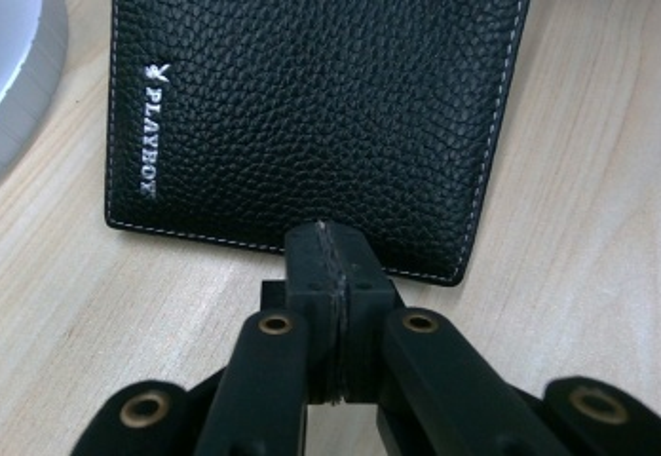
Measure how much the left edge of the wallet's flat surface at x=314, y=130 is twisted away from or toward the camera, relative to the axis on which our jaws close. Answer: 5 deg away
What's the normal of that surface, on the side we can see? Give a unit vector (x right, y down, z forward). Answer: x=0.02, y=0.15, z=-0.99
